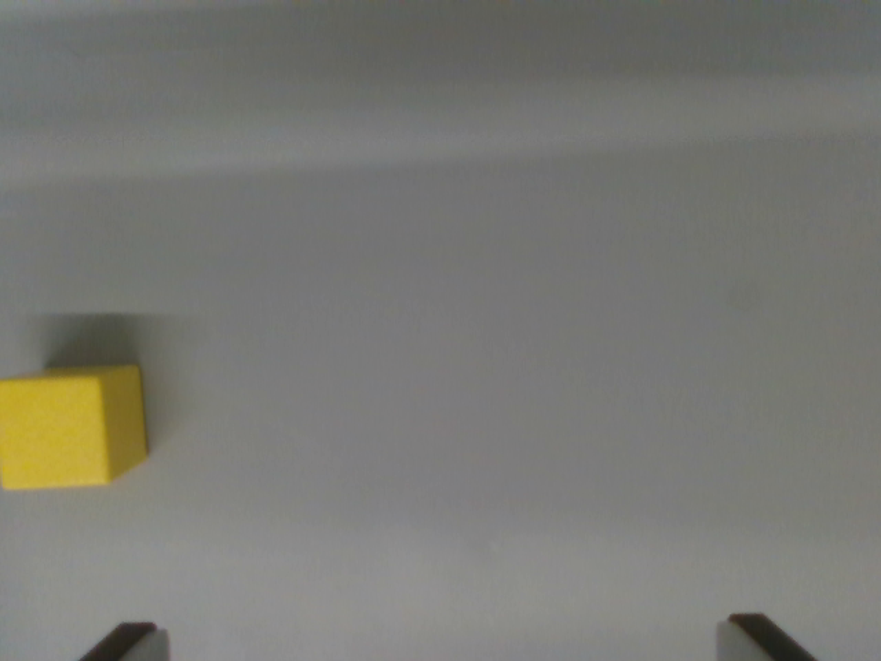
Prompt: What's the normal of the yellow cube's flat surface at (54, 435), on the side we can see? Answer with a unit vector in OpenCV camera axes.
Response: (0.06, 0.05, -1.00)

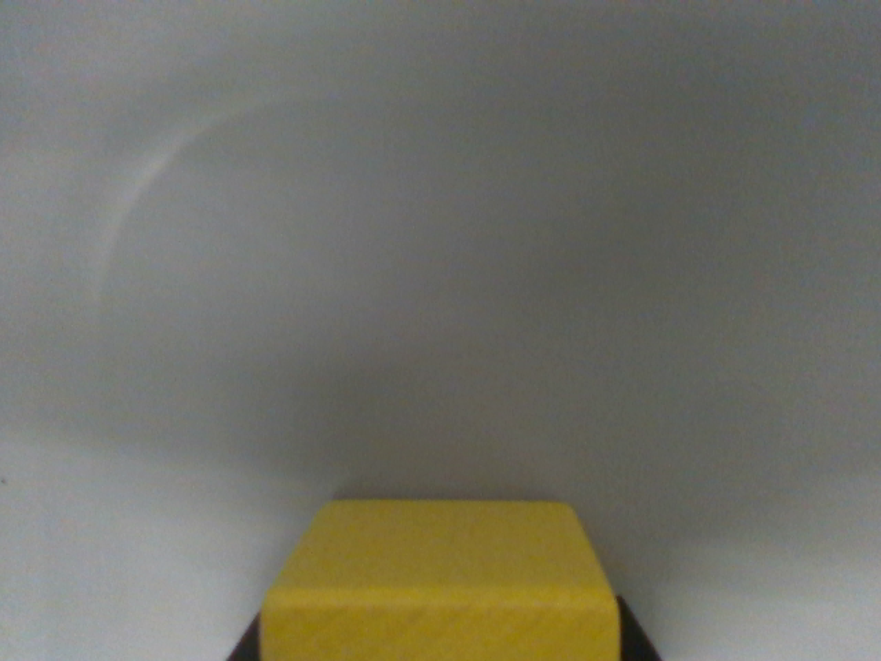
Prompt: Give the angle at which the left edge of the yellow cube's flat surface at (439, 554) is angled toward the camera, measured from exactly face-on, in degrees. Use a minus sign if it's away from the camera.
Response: 0

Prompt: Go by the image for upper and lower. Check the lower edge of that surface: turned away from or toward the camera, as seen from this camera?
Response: Toward

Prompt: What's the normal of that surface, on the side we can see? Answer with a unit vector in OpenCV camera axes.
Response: (0.00, -0.99, -0.14)

